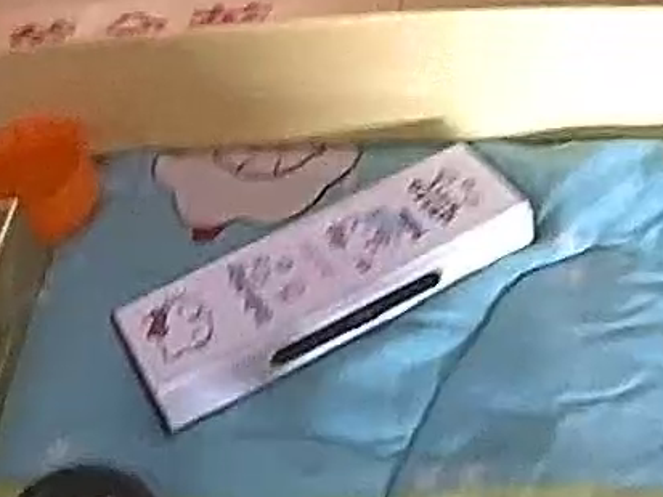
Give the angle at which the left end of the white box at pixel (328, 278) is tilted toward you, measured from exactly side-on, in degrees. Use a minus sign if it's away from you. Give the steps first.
Ends: left (139, 380); right (516, 176)
Axis, right to left (right, down, forward): (-0.86, 0.46, -0.24)
Result: 14

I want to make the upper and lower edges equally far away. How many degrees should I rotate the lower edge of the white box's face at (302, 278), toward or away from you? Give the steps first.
Normal (right, down, forward): (-0.17, -0.69, -0.71)
Result: Turn it away from me by 43 degrees

